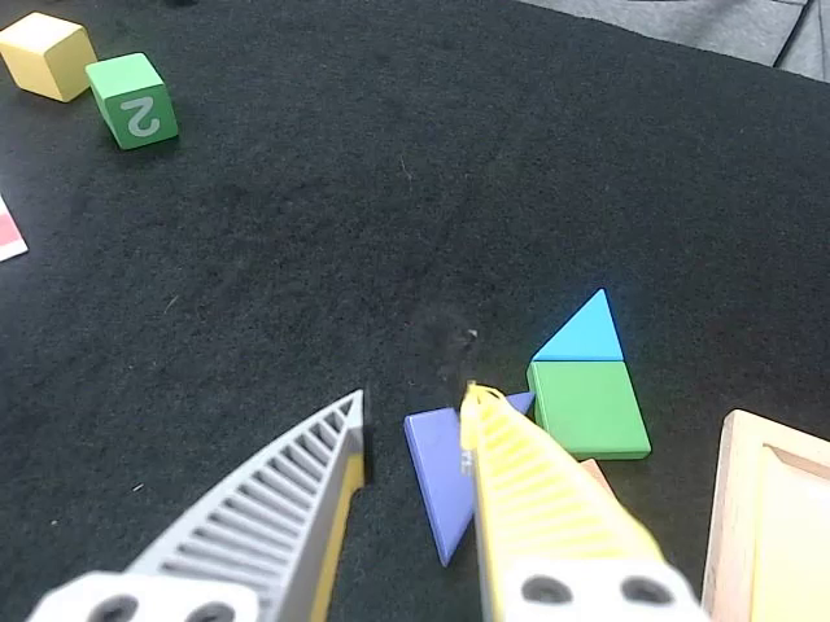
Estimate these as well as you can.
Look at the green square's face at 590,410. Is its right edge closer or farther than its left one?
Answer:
Farther.
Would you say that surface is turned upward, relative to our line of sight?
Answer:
Yes.
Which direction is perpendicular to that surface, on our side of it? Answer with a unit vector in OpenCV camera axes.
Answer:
[0.09, -0.57, -0.82]
